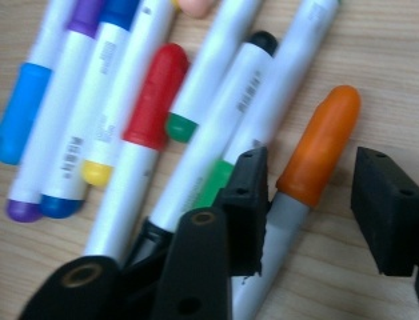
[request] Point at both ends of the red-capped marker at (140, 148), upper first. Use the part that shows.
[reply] (175, 44) and (103, 259)
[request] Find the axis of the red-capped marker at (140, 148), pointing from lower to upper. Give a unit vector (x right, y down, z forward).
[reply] x=0.29, y=-0.96, z=0.02
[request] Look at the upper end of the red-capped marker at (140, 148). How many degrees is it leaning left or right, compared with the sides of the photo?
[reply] right by 19°
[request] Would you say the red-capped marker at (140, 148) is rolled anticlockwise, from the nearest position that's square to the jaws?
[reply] nope
